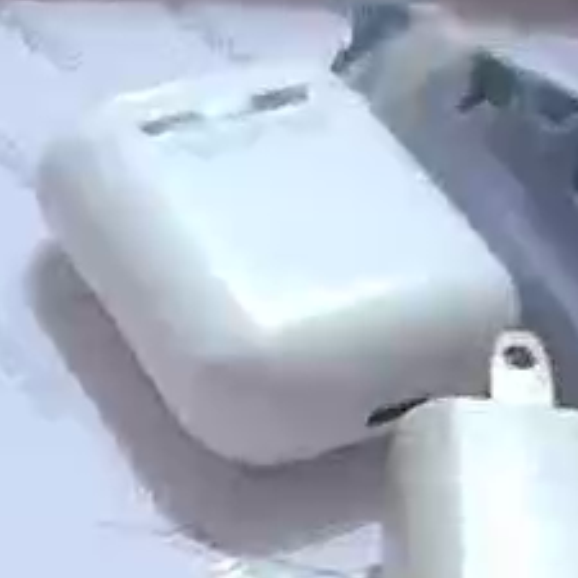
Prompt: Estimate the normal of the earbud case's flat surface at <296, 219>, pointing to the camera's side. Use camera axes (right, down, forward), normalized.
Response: (0.08, -0.69, -0.72)

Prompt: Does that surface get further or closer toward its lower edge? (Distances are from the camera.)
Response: closer

